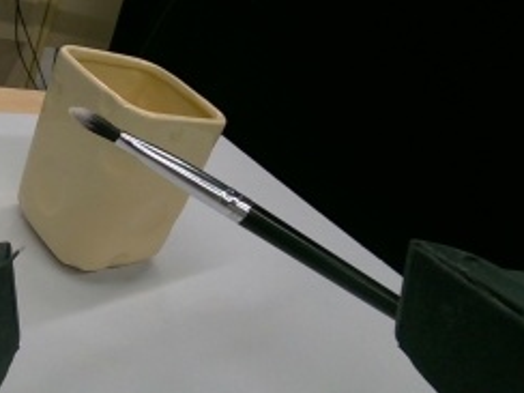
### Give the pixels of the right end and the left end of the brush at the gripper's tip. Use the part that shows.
(399, 308) and (73, 107)

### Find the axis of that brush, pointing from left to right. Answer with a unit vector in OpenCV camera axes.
[0.76, 0.50, 0.41]

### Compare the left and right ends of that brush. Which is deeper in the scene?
Right

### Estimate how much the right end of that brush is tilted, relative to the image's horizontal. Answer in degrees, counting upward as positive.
-32

